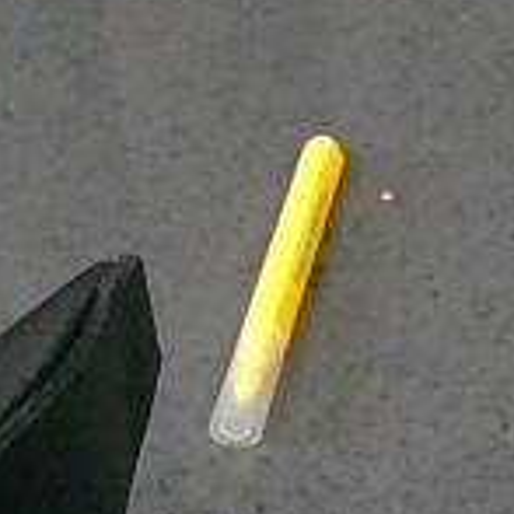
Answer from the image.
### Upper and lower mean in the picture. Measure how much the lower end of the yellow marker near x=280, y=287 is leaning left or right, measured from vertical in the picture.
17° left

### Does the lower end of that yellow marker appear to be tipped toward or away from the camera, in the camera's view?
toward

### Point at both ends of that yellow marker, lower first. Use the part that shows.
x=231, y=445 and x=327, y=137

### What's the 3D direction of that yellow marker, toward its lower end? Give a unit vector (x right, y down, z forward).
[-0.22, 0.70, -0.68]

